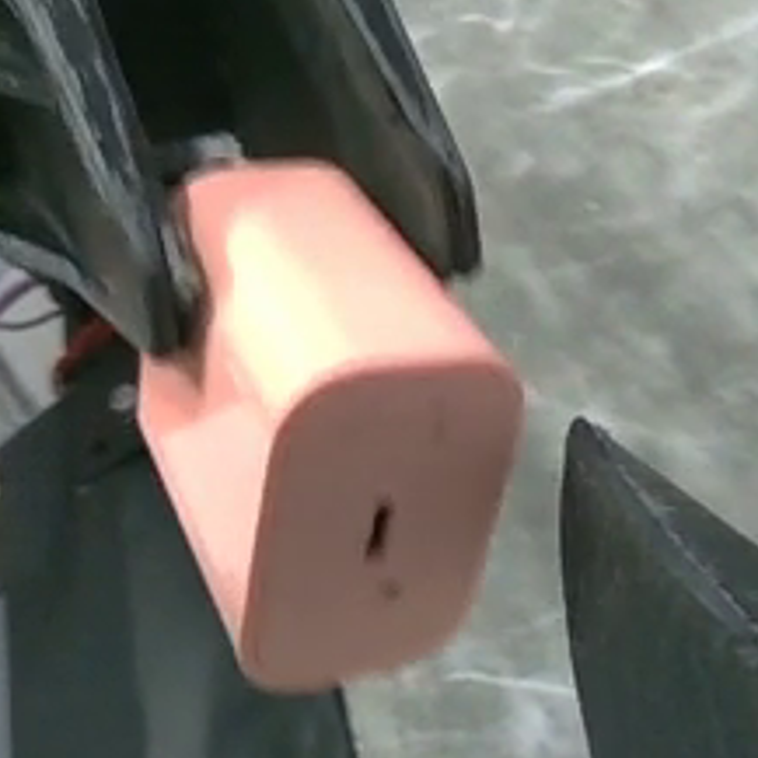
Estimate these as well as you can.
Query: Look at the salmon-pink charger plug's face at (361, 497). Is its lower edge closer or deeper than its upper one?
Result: deeper
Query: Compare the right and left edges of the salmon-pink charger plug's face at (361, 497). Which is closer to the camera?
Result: left
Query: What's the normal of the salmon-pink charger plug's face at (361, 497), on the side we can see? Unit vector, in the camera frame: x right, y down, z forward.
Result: x=0.36, y=0.55, z=-0.75
